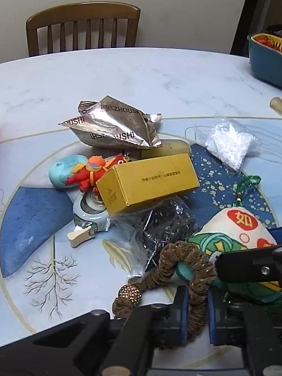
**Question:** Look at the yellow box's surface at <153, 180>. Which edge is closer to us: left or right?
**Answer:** The left edge

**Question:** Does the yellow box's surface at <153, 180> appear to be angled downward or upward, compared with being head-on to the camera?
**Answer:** Upward

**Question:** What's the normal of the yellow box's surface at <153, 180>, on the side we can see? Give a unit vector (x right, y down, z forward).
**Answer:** [0.44, -0.36, -0.82]

